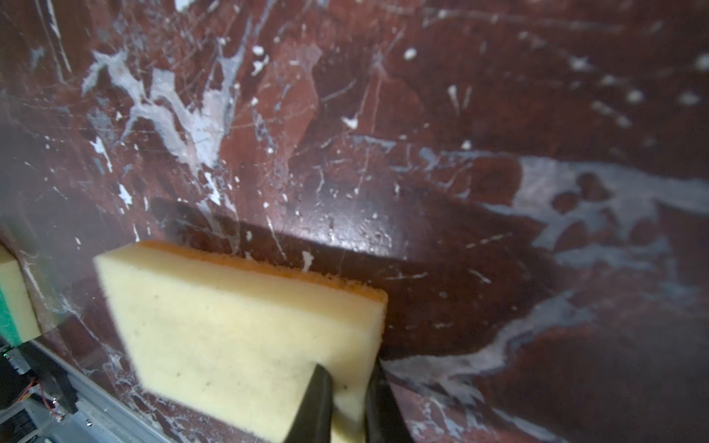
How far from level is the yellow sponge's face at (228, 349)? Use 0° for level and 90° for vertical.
5°.
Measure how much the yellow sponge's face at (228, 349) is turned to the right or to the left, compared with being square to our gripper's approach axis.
19° left.
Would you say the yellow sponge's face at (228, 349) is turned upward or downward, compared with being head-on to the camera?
Down.
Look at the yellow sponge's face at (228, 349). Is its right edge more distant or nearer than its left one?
Nearer.
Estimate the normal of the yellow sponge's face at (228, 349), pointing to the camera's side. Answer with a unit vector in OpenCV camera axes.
(-0.29, 0.32, -0.91)
